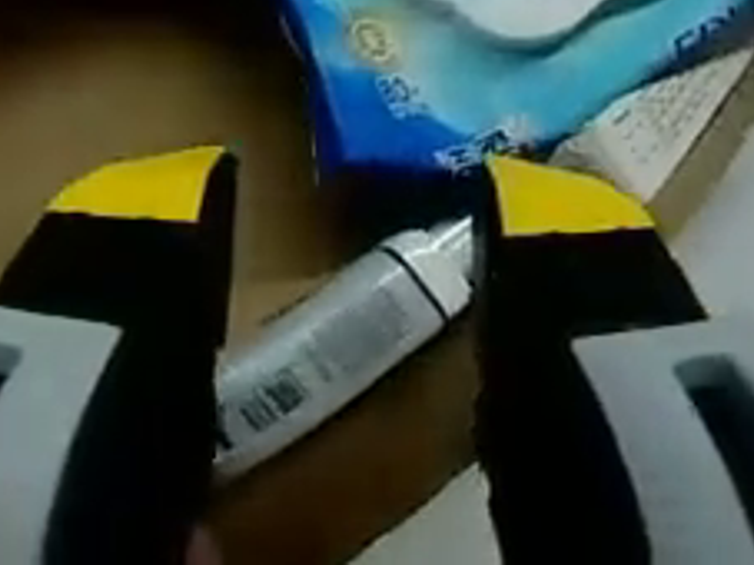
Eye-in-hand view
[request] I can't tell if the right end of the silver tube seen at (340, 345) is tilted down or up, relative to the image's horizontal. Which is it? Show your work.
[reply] Ends: right (479, 226); left (192, 450)
Result: up
